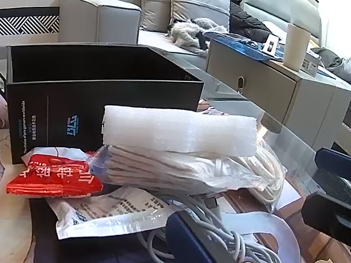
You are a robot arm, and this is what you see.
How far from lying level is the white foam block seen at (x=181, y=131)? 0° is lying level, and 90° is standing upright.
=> 3 degrees
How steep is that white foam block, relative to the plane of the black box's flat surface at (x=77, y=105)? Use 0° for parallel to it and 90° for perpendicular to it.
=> 21 degrees
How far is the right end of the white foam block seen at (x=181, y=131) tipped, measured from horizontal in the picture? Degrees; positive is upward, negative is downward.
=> -6
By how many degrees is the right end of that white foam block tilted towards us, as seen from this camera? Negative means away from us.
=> -18
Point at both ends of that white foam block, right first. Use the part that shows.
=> (x=257, y=139) and (x=103, y=124)
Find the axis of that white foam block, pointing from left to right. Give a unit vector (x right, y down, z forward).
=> [0.96, 0.09, 0.26]
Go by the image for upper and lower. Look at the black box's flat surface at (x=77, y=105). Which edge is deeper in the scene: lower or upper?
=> Lower
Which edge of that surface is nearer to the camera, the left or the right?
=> Left
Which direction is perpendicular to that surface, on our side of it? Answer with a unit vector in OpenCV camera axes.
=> [0.52, 0.50, -0.69]
